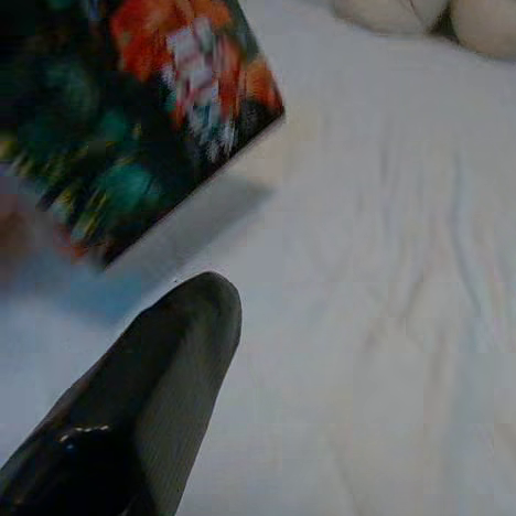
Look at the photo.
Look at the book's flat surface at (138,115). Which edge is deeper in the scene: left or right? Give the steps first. Normal (right, down, forward): [0.64, 0.11, -0.76]
Result: the right edge
